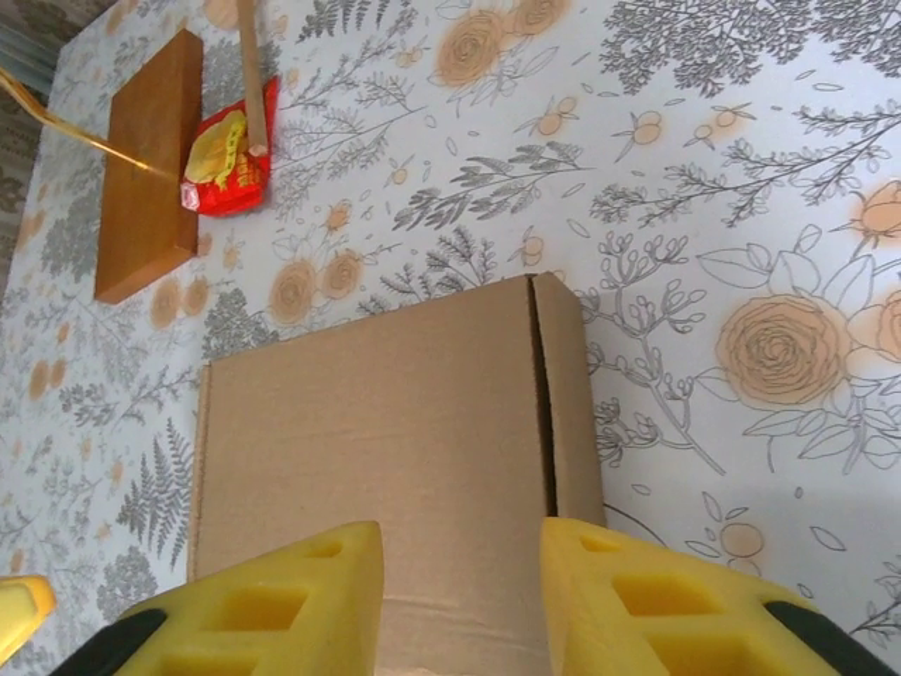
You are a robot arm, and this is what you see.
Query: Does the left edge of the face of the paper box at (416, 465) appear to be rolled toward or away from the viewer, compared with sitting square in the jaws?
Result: away
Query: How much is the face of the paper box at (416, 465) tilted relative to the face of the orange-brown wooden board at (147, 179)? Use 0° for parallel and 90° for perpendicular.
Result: 2 degrees
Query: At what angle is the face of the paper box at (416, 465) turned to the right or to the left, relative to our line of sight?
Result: 36 degrees left
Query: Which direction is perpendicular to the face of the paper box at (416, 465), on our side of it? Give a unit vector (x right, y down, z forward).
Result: (-0.54, -0.22, -0.81)
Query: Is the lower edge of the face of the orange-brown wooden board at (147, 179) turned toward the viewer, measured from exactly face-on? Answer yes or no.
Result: yes
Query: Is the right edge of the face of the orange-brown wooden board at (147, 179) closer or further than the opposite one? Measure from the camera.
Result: closer
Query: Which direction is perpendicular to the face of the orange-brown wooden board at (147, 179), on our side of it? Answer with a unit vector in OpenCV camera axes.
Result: (-0.55, -0.20, -0.81)
